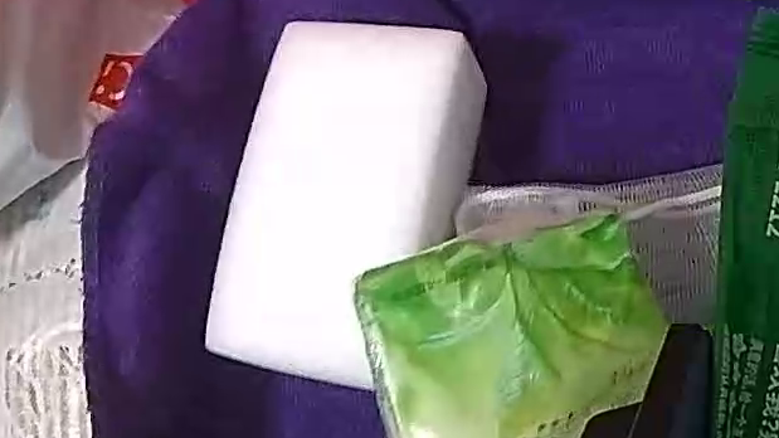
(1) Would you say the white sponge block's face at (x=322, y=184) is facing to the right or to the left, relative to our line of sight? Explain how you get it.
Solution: Normal (right, down, forward): (-0.39, -0.32, -0.86)
Result: To the left
